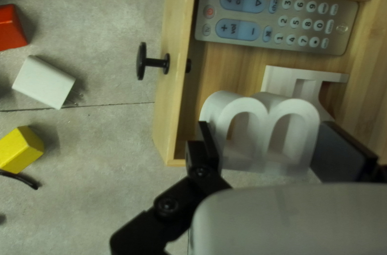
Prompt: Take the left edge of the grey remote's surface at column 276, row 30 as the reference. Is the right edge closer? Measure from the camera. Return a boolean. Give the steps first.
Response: Normal (right, down, forward): (0.25, 0.30, -0.92)
Result: false

